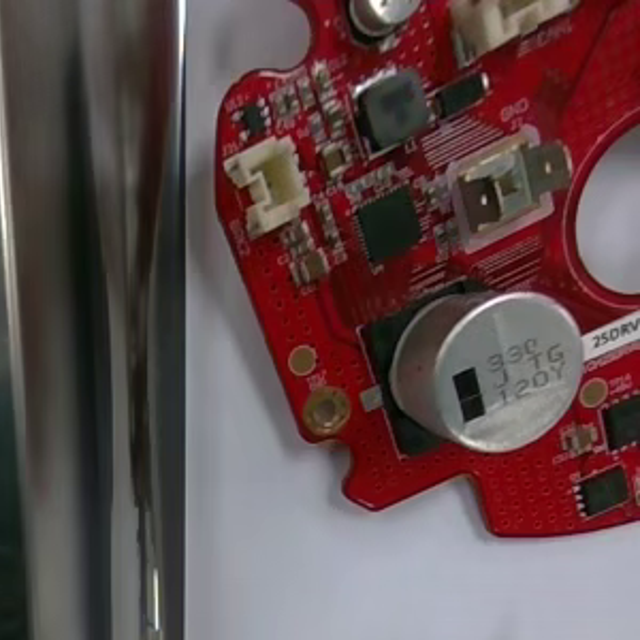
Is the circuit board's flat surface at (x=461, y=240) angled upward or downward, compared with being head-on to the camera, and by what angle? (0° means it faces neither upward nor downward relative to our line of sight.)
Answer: 0°
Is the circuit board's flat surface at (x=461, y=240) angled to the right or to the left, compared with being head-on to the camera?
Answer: to the right
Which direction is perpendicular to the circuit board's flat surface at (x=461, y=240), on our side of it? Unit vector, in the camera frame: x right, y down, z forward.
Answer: (0.27, 0.05, -0.96)
